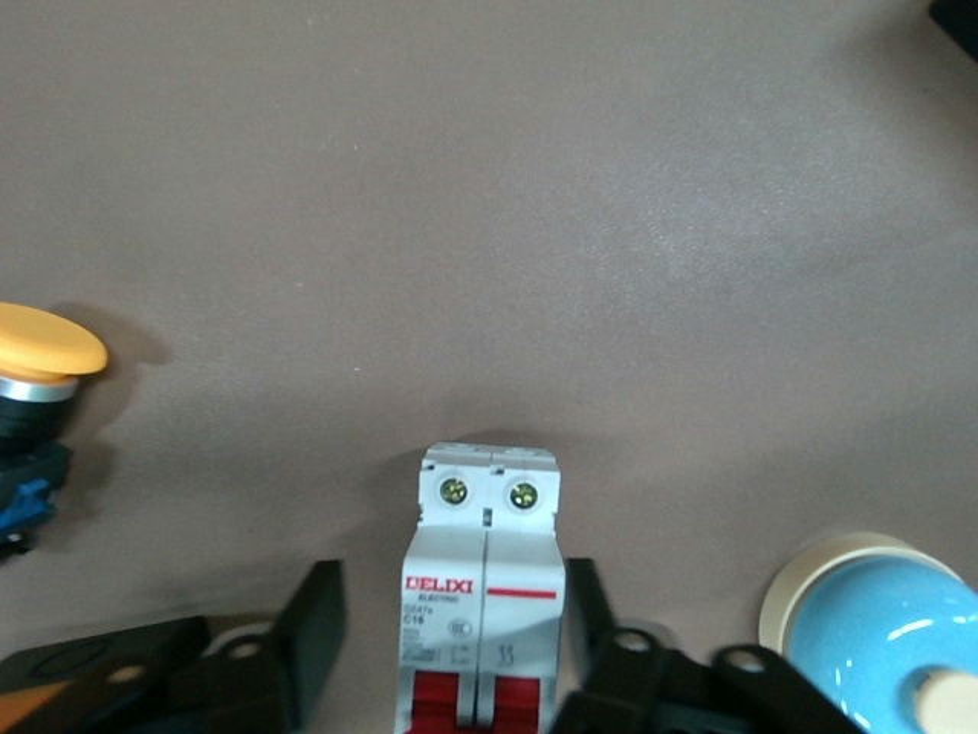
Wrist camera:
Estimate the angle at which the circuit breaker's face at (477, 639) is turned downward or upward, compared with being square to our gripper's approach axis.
upward by 8°
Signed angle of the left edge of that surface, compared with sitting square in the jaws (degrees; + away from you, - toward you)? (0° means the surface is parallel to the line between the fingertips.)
2
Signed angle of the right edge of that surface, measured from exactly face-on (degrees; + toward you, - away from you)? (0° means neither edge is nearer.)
3
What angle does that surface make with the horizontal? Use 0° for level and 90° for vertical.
5°
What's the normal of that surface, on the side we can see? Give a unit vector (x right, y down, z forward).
x=-0.03, y=-0.03, z=-1.00
